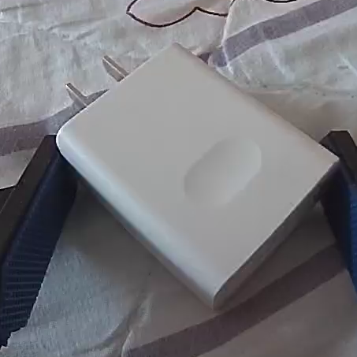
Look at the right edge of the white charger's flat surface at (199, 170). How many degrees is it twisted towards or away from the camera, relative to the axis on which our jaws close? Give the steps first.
Normal (right, down, forward): (-0.06, -0.38, -0.92)
Line between the fingertips: (1.00, 0.01, -0.03)
Result: 2 degrees towards the camera

